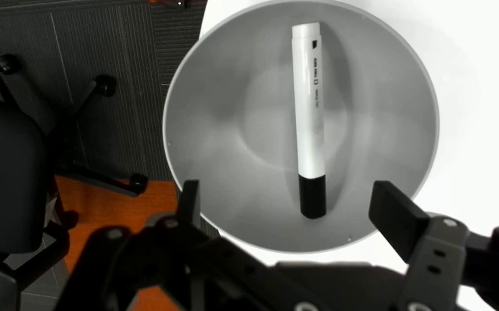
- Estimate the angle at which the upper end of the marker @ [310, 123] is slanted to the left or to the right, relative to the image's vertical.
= 2° left
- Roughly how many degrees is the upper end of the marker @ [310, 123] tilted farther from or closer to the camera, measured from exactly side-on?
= 20° closer
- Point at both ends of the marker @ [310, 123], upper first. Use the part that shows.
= [306, 23] and [314, 218]
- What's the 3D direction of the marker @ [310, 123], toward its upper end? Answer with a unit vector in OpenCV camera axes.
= x=-0.11, y=-0.91, z=-0.39
